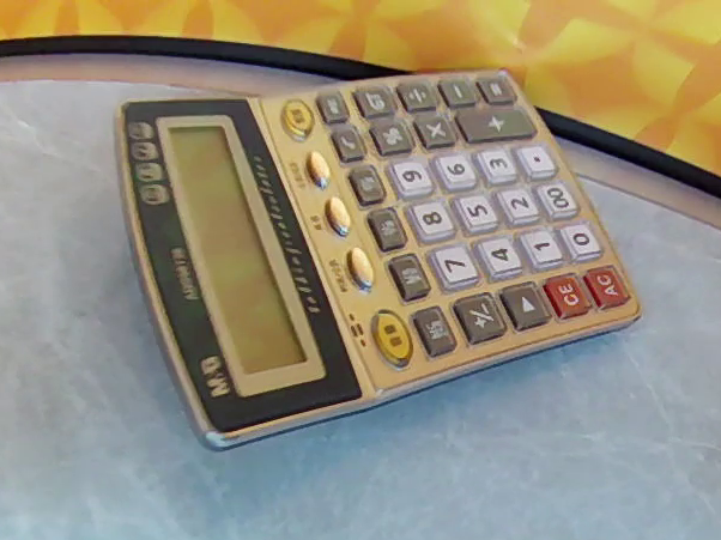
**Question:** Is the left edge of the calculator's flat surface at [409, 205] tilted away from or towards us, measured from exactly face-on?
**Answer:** Towards.

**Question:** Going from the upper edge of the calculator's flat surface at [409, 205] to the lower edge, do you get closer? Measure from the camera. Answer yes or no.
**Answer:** Yes.

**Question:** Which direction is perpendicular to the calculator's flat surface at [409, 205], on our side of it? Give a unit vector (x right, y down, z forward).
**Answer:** x=0.27, y=-0.55, z=-0.79

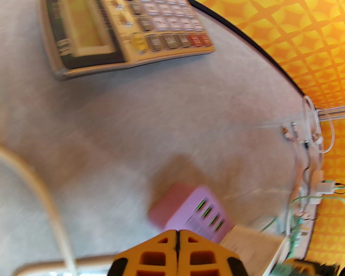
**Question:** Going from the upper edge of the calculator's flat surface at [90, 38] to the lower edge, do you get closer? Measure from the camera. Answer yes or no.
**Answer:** Yes.

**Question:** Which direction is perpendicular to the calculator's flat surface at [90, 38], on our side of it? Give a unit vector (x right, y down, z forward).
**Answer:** x=0.75, y=-0.24, z=-0.62

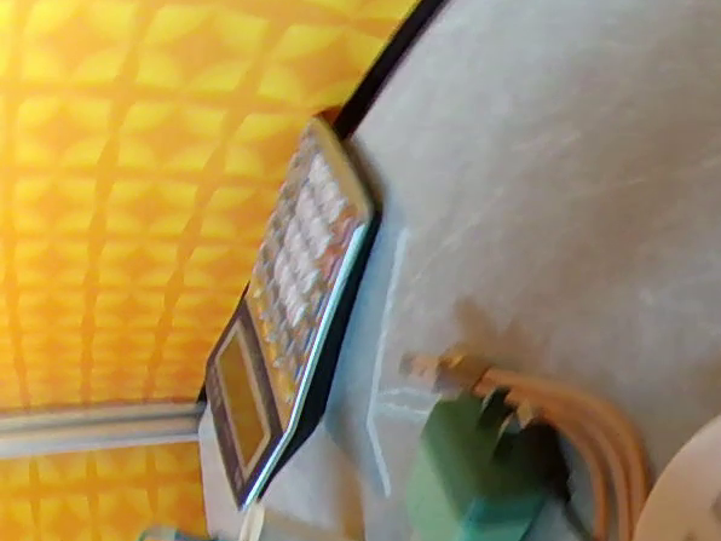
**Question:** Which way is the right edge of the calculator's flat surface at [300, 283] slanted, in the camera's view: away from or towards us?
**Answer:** Towards.

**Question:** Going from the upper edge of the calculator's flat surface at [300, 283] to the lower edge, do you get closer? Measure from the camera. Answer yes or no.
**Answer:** Yes.

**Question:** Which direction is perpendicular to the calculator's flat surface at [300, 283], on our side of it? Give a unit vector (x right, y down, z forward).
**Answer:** x=-0.89, y=-0.20, z=-0.41

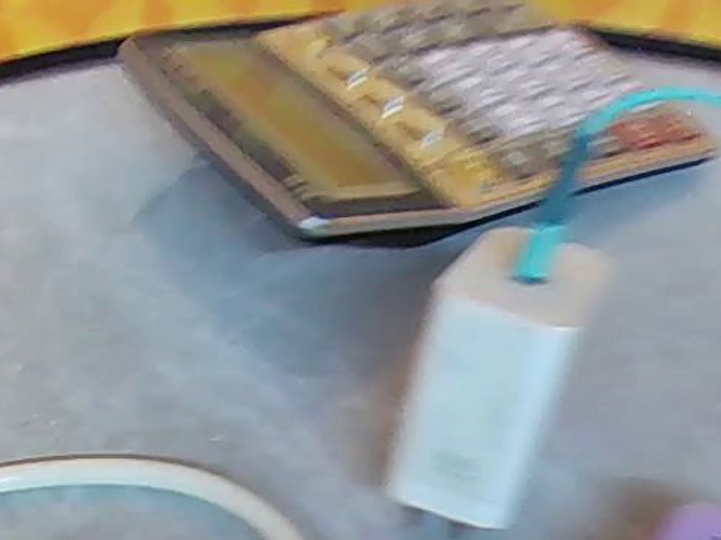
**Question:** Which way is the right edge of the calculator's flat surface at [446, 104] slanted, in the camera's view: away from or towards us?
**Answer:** Away.

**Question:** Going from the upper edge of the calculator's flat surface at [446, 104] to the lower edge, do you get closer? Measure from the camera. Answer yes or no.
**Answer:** Yes.

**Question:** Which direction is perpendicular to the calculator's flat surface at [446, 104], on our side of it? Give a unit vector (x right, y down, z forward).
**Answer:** x=0.11, y=-0.73, z=-0.68

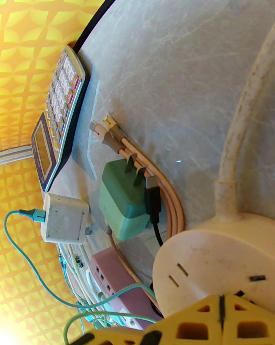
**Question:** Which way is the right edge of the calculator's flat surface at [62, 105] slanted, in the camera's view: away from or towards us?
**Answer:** Towards.

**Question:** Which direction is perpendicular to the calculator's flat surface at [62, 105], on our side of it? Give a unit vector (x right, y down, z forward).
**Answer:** x=-0.77, y=0.09, z=-0.64

